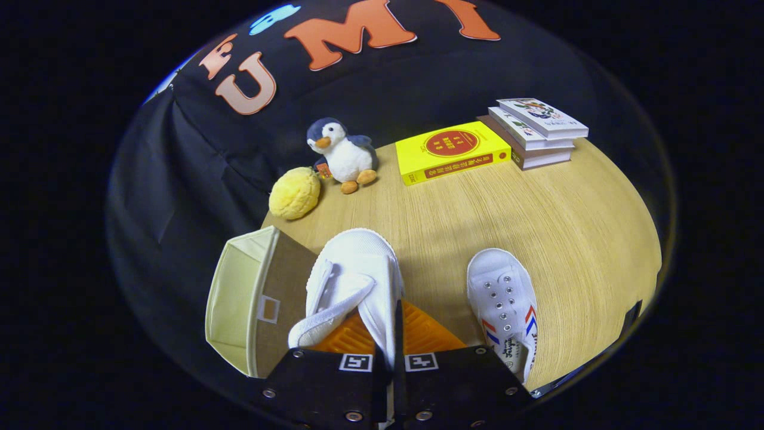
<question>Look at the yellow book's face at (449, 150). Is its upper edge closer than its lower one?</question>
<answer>no</answer>
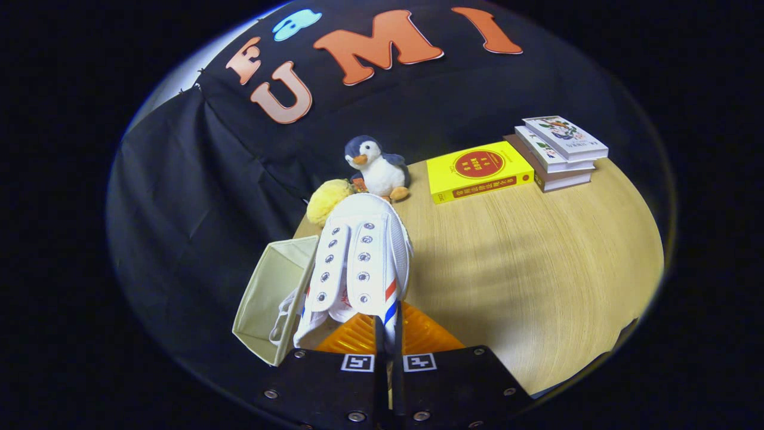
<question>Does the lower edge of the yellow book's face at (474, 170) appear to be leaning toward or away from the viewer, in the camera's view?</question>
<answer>toward the viewer</answer>
